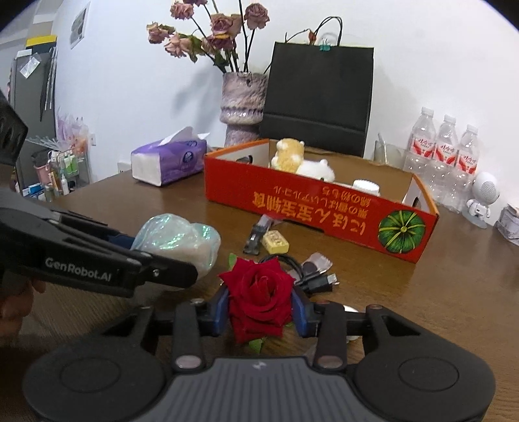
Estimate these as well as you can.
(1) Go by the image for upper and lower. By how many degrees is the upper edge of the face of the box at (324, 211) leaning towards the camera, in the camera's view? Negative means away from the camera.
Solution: 25
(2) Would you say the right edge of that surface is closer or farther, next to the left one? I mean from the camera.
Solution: Closer
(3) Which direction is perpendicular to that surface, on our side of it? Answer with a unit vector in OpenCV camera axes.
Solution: [-0.46, 0.41, -0.79]
